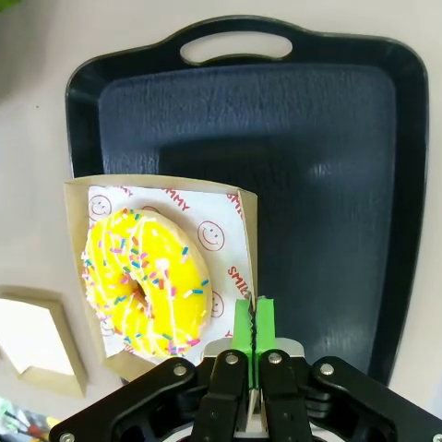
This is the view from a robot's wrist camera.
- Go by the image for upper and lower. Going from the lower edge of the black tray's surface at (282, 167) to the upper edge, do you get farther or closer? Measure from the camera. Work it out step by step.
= Normal (right, down, forward): (-0.17, 0.30, -0.94)
Result: Closer
